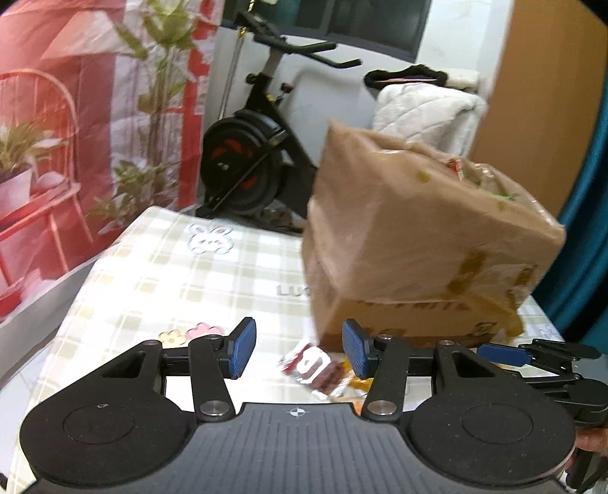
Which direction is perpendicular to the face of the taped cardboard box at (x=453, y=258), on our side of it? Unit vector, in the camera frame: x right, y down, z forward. (0.07, 0.61, -0.79)
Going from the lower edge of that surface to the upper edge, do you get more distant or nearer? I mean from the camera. Nearer
